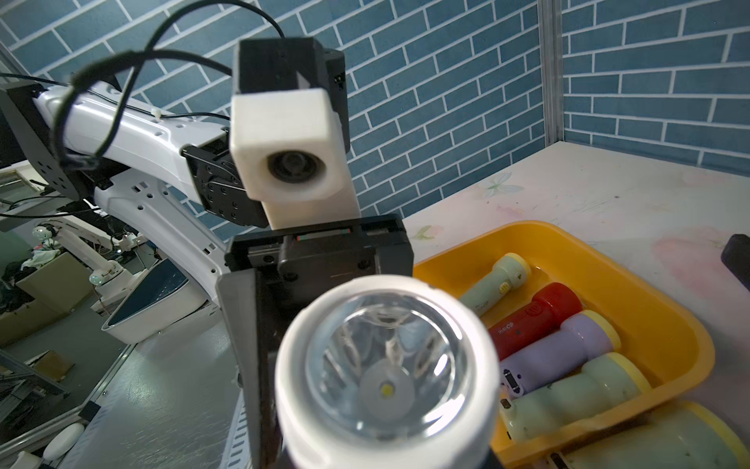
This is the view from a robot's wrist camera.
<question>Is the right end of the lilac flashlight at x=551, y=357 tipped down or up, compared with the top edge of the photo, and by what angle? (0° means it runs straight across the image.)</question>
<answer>Up by 30 degrees</answer>
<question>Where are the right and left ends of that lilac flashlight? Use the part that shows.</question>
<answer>x=609, y=323 and x=499, y=386</answer>
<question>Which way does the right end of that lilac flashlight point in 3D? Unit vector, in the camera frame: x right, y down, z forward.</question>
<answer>x=0.88, y=-0.48, z=-0.01</answer>
